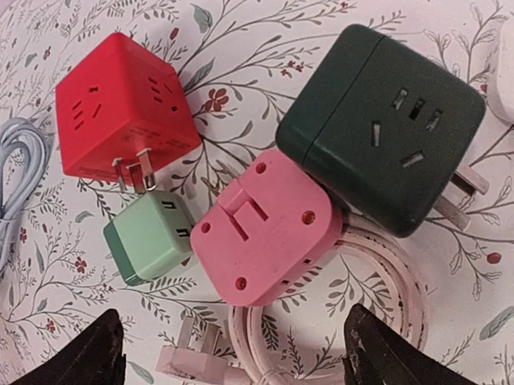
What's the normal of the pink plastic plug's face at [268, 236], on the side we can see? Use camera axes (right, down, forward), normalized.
(-0.47, -0.18, -0.86)
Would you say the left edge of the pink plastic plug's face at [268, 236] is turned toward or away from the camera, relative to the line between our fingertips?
Away from the camera
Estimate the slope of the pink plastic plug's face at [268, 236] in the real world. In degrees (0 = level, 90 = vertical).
11°
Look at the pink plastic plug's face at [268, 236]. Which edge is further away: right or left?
The left edge
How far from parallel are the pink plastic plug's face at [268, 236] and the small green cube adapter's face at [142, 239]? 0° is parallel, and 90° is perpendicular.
13°
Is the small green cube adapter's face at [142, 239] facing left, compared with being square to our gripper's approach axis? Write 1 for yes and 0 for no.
1
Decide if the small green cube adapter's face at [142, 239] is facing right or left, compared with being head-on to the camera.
Left
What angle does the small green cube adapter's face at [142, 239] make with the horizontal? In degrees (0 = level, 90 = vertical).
3°
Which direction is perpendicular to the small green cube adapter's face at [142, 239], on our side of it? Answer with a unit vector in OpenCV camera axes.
(-0.29, -0.08, -0.95)
